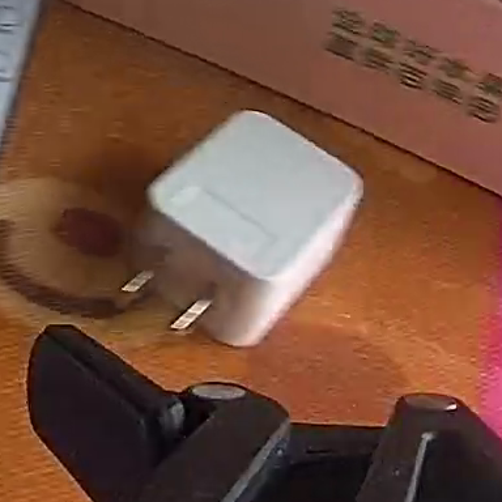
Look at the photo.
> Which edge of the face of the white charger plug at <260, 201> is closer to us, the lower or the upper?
The lower edge
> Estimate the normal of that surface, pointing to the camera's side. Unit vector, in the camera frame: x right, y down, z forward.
x=0.29, y=-0.65, z=-0.70
